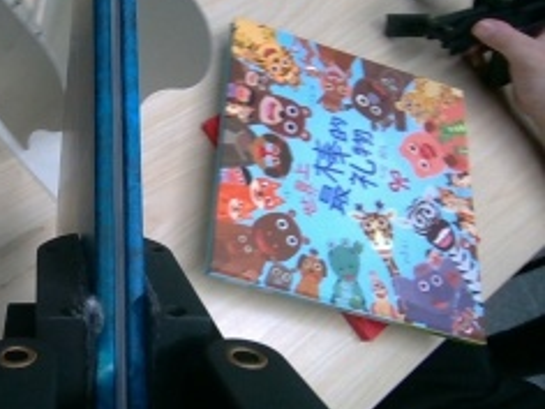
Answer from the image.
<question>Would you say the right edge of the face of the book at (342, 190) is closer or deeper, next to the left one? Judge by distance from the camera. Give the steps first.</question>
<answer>Normal (right, down, forward): [0.54, -0.37, -0.76]
Result: Deeper</answer>
